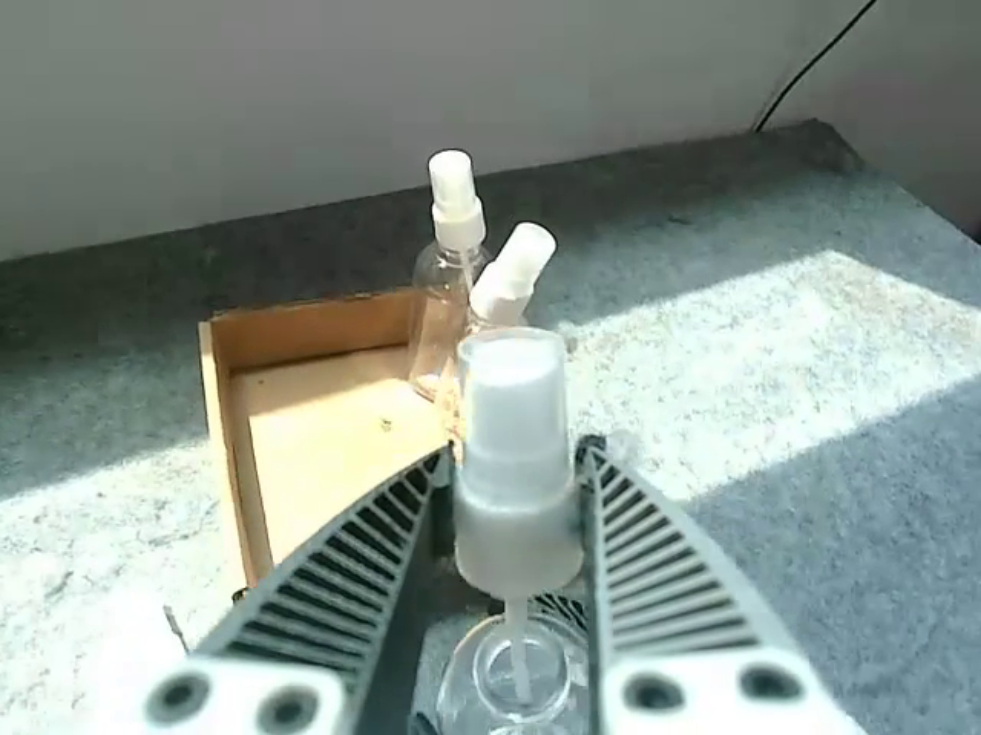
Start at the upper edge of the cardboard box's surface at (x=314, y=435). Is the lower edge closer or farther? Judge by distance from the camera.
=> Closer.
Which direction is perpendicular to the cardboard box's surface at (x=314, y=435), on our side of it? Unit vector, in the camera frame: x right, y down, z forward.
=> x=0.15, y=-0.65, z=-0.74
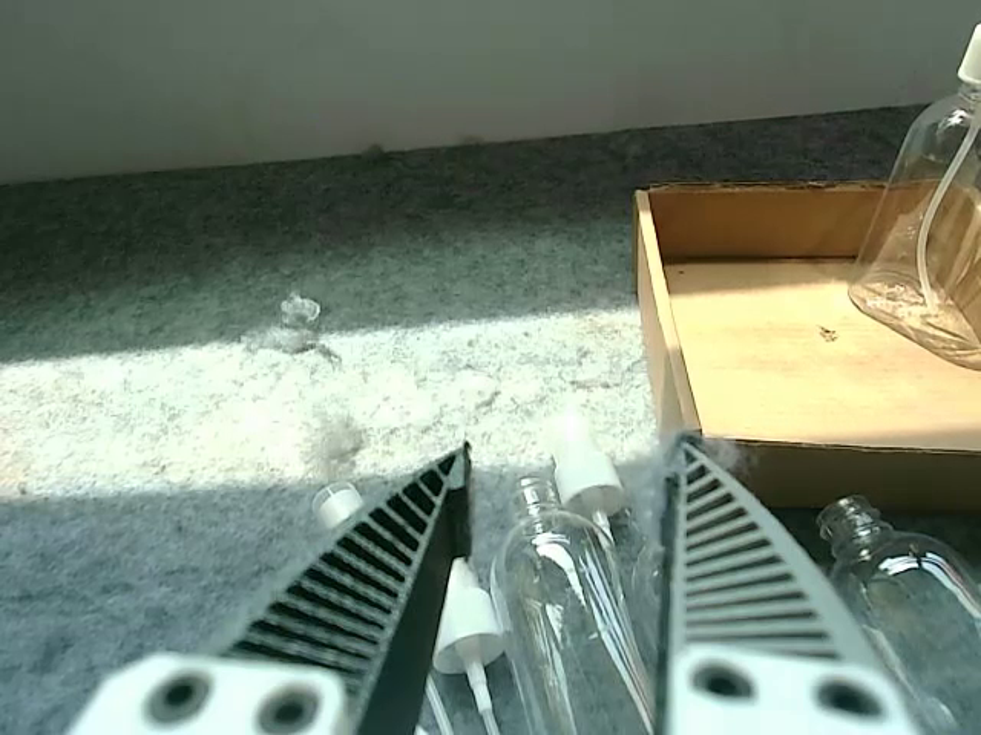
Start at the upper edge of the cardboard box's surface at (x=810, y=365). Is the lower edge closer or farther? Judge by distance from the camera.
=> Closer.
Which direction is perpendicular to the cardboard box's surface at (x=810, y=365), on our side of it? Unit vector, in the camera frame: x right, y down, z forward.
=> x=-0.04, y=-0.69, z=-0.72
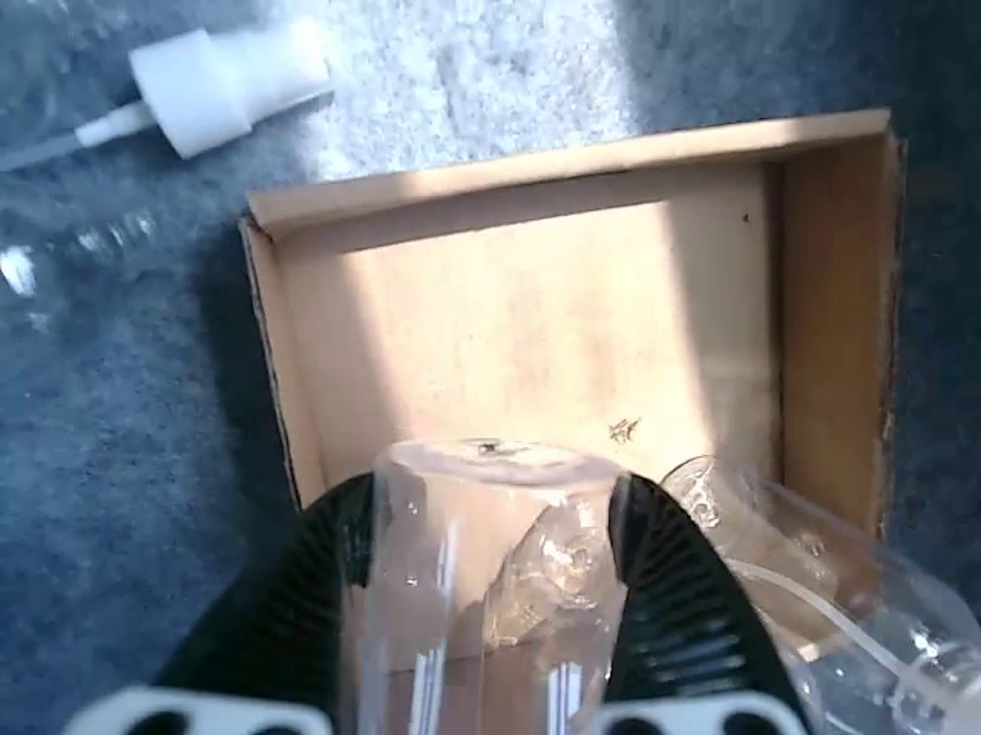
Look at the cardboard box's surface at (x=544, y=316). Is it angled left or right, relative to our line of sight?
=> Right.
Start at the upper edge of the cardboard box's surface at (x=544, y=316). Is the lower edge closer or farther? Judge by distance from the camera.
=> Farther.
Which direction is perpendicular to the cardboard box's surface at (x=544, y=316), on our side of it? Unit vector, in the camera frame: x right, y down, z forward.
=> x=0.24, y=0.24, z=-0.94
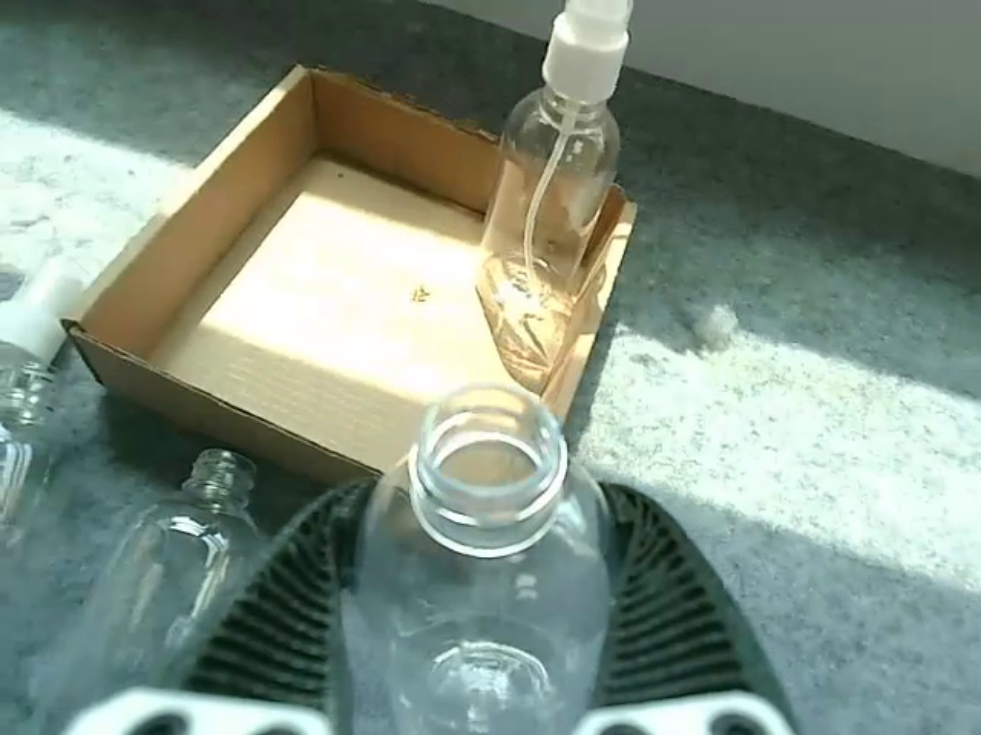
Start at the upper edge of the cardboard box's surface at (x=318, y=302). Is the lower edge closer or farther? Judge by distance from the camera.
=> Closer.
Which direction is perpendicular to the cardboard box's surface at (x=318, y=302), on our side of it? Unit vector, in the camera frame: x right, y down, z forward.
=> x=0.19, y=-0.50, z=-0.85
